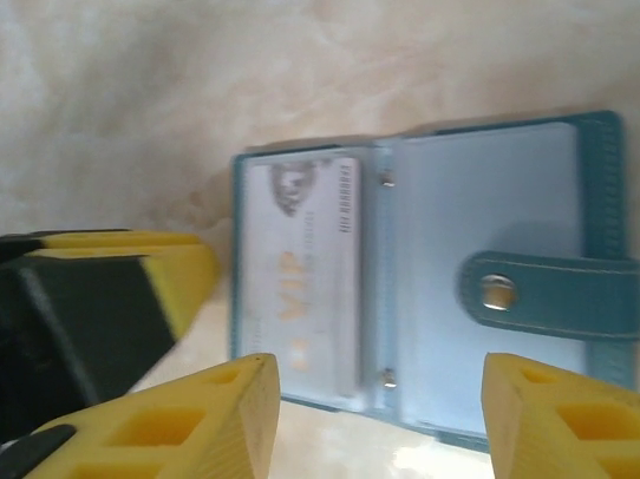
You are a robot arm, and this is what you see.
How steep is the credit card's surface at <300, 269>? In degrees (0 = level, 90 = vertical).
2°
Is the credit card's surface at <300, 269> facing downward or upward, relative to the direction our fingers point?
up
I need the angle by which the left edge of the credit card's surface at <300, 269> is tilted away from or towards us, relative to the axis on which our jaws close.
away by 31°
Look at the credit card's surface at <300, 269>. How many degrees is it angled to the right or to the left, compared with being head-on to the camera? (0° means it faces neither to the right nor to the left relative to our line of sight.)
left by 40°
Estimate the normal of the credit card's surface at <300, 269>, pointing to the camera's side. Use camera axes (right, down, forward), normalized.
[-0.61, 0.02, -0.79]
